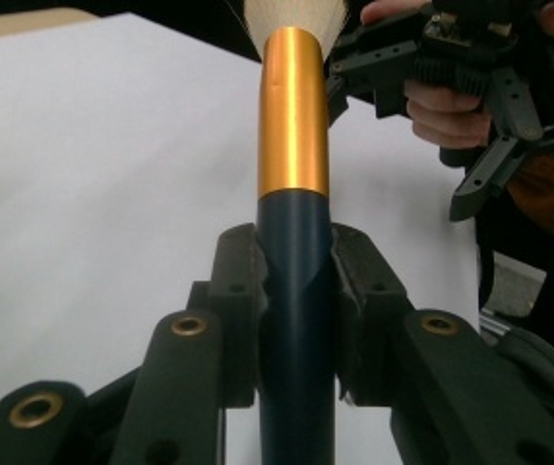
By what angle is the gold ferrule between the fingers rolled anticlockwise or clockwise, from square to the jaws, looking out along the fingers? 3° clockwise
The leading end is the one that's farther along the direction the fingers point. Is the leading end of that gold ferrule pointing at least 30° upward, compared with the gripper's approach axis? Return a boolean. true
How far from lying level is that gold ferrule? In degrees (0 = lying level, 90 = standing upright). 31°
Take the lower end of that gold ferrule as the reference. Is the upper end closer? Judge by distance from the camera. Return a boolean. false
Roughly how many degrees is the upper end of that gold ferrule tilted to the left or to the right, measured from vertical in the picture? 0°
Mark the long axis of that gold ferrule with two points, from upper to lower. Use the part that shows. 294,27 and 294,195
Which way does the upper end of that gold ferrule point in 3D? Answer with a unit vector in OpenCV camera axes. [0.01, -0.94, 0.34]
